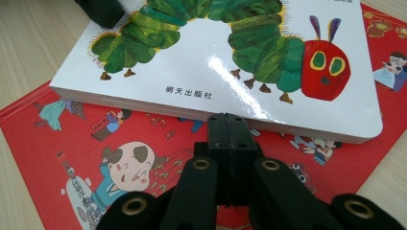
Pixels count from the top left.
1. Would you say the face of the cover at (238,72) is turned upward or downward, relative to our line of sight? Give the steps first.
Normal (right, down, forward): [-0.04, -0.44, -0.90]
Result: Up.
